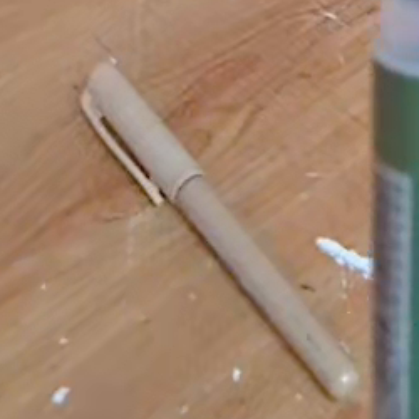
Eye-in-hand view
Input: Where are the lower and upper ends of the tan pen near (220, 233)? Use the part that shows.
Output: (356, 394) and (87, 74)
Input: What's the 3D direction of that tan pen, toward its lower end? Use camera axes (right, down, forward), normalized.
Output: (0.59, 0.65, -0.48)
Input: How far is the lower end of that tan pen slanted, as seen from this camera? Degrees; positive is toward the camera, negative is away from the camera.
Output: 29
